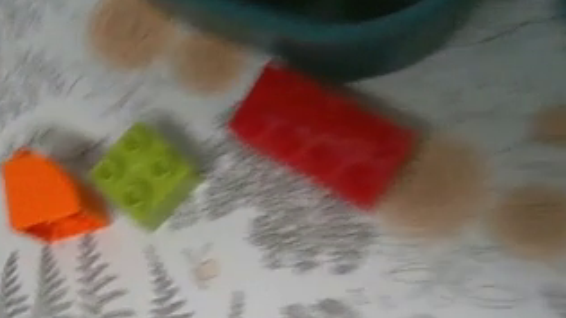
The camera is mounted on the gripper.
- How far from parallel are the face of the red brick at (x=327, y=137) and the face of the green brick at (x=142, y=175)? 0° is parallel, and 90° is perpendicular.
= 4°
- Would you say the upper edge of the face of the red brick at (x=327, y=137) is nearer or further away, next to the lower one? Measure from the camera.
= further away
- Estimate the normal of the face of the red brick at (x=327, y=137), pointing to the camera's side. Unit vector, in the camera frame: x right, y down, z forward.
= [-0.16, -0.23, -0.96]
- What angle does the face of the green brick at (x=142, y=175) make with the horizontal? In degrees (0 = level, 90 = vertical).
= 3°
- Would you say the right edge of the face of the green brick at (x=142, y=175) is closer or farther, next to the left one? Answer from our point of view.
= closer
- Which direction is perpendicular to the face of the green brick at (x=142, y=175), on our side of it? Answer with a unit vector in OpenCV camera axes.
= [-0.11, -0.25, -0.96]
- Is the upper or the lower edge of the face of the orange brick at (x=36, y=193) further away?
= the upper edge
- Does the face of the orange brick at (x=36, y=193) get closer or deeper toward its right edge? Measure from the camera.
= closer
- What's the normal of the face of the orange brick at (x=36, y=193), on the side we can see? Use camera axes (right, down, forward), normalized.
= [-0.16, -0.30, -0.94]
